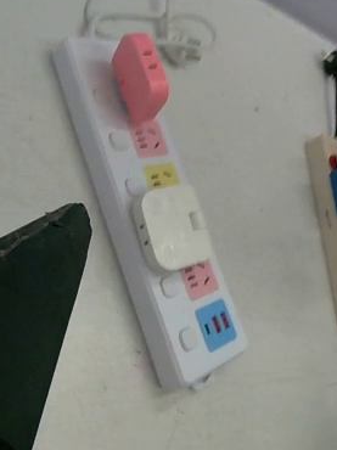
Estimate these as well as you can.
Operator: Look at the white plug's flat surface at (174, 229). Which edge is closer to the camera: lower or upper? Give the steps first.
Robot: Normal (right, down, forward): (0.48, -0.23, -0.85)
Result: The lower edge
